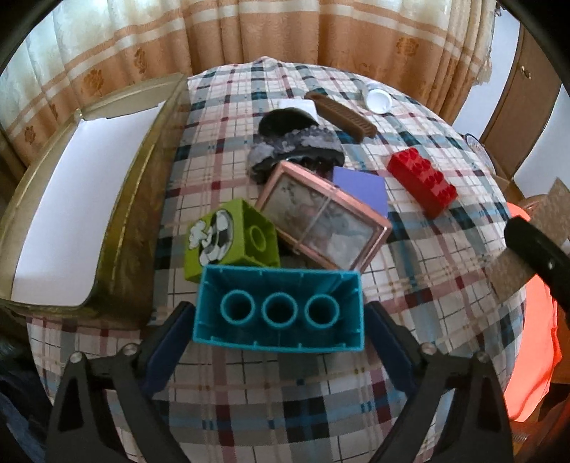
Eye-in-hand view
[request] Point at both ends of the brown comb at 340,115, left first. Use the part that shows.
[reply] 306,93 and 372,139
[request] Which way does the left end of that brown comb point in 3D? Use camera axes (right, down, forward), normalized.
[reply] [-0.52, -0.75, 0.41]
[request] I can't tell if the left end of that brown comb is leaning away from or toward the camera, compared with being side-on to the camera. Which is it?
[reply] Away
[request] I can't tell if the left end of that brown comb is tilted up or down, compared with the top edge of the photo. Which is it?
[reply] Up
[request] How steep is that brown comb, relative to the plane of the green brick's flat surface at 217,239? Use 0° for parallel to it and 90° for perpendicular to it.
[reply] 11 deg
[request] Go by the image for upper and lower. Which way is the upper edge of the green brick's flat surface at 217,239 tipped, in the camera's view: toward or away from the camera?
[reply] Away
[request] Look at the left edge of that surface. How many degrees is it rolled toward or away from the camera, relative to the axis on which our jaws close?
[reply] Away by 30 deg
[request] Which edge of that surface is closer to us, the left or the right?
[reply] Right
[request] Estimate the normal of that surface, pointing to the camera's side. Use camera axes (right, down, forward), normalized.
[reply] [-0.46, -0.38, -0.80]
